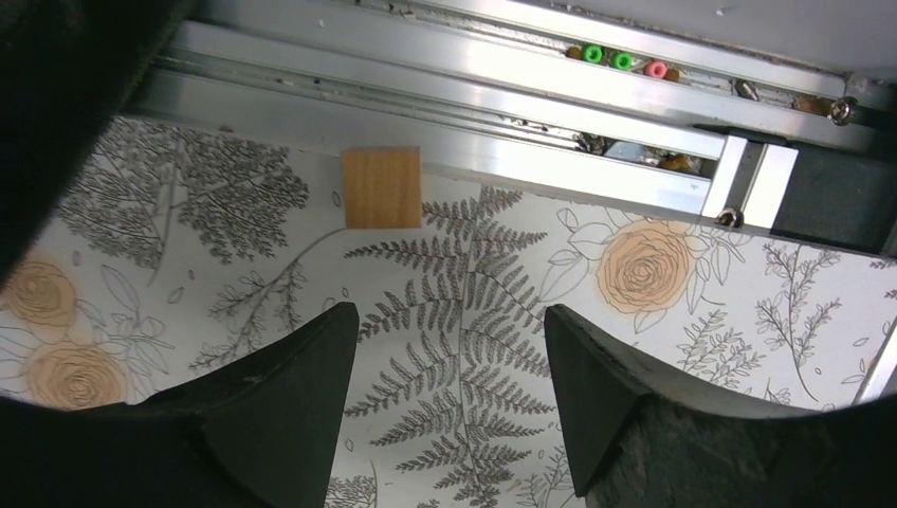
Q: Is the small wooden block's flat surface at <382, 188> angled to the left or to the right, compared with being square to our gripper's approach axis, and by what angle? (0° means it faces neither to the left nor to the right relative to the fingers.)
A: right by 4 deg
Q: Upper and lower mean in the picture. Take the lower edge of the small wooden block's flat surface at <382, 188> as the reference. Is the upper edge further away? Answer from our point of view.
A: no
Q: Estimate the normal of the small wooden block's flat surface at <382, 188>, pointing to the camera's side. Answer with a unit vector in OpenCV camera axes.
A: [0.04, 0.30, -0.95]
